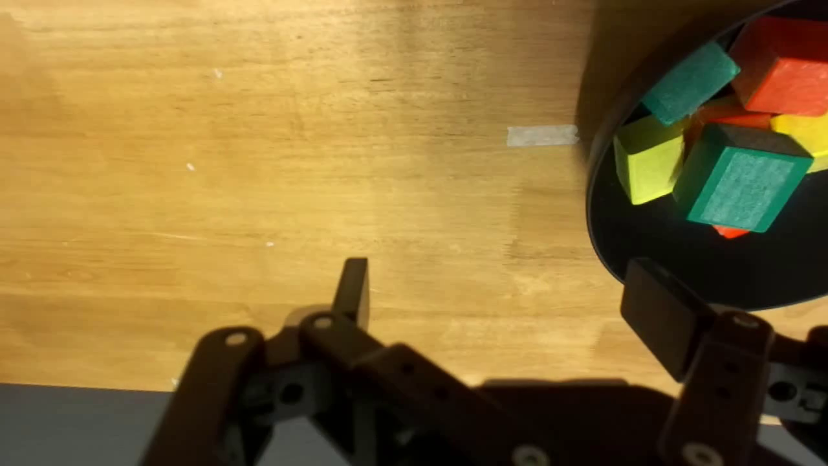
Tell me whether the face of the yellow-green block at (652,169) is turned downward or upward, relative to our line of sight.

Downward

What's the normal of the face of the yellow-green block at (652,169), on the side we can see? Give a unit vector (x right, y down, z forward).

(0.06, 0.56, -0.82)

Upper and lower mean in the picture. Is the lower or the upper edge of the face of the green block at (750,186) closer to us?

The upper edge

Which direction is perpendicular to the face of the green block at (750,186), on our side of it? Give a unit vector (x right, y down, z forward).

(-0.12, 0.60, -0.79)

